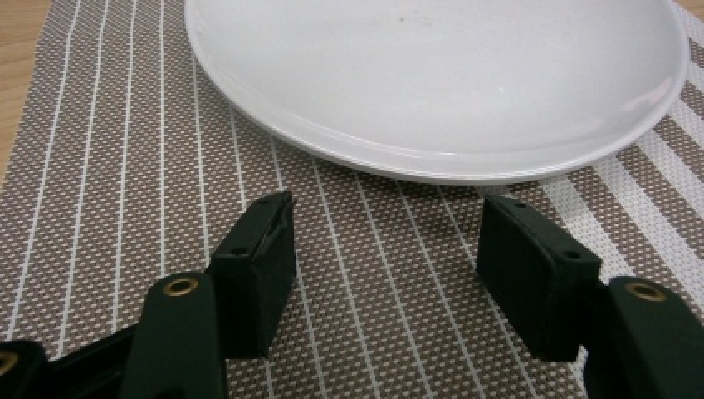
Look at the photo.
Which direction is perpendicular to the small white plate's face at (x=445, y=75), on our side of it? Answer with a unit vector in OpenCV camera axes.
(0.02, -0.52, -0.85)

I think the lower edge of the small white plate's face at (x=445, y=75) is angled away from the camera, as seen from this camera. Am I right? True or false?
False.

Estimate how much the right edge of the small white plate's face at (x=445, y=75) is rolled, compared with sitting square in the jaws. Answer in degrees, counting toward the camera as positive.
-1

